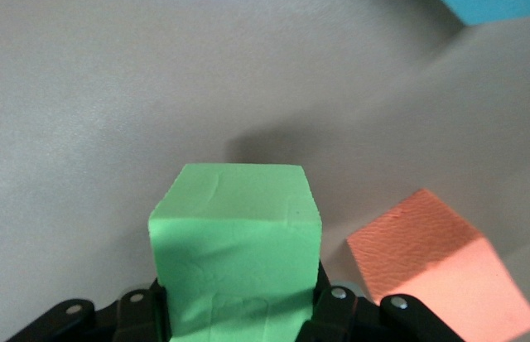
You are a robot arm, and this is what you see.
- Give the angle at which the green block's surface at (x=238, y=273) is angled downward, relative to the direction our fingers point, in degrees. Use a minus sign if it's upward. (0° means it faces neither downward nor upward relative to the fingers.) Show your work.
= Normal (right, down, forward): (-0.03, 0.39, -0.92)
Fingers: (0.00, -0.20, 0.98)
Result: 12
